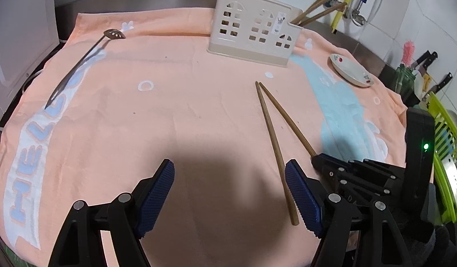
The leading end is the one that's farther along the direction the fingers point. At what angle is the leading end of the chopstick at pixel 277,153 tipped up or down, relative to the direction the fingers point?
31 deg up
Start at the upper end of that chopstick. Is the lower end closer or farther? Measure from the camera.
closer
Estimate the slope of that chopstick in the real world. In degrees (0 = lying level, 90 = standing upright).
0 deg
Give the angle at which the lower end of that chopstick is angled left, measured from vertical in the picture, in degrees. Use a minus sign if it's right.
-15
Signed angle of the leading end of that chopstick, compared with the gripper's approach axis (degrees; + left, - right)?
5
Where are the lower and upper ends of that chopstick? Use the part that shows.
294,226 and 255,81
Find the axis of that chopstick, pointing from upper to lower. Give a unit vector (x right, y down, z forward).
[0.08, 0.79, -0.61]
